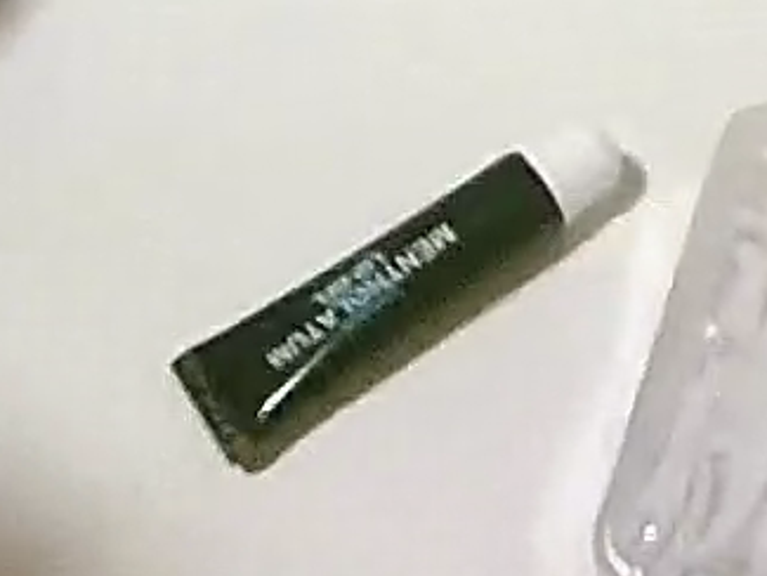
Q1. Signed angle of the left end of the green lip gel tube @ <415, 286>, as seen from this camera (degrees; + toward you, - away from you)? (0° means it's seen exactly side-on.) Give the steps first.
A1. Ends: left <202, 425>; right <625, 143>
Axis, right to left (right, down, forward): x=-0.83, y=0.55, z=-0.11
Result: 7

